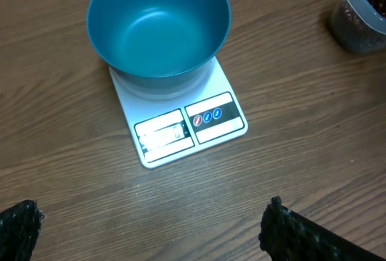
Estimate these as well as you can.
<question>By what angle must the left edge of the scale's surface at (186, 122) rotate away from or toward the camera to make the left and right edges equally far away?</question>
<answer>turn it 7 deg away from the camera</answer>
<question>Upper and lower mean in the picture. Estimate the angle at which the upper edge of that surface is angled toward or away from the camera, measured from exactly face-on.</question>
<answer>14 deg away</answer>
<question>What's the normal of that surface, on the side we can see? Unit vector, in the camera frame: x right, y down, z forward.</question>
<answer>x=0.15, y=-0.20, z=-0.97</answer>
